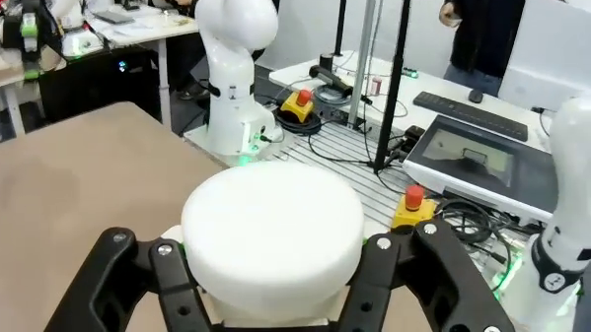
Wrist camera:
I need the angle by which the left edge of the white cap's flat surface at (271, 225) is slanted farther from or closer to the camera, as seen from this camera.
farther by 4 degrees
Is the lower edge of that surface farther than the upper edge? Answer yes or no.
no
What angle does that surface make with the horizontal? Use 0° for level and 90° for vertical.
5 degrees
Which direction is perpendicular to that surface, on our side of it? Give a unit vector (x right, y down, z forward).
(-0.01, -0.80, -0.60)
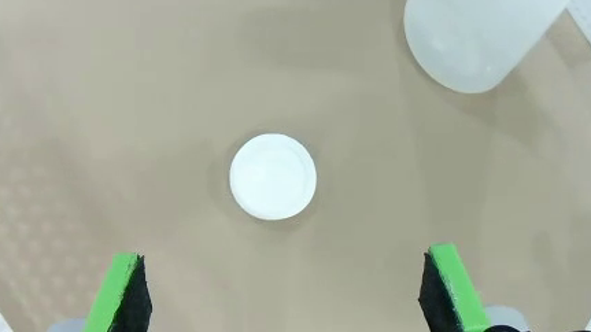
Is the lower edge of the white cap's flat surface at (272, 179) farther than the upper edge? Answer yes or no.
no
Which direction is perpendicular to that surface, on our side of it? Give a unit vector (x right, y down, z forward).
(0.41, -0.22, -0.88)
